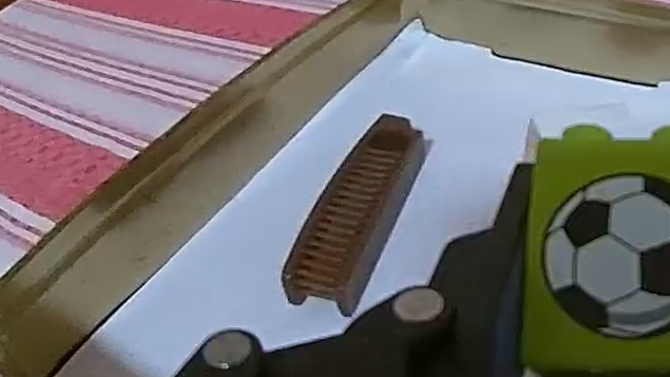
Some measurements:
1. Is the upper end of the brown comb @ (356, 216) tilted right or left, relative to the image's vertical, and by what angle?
28 degrees right
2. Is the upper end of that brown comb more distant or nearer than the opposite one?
More distant
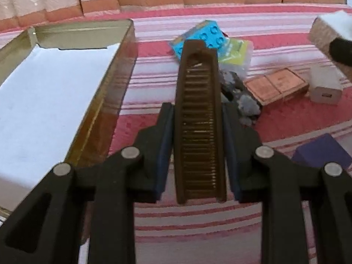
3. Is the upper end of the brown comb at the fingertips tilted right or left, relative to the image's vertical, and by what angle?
2 degrees left
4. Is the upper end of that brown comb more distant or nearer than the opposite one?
More distant
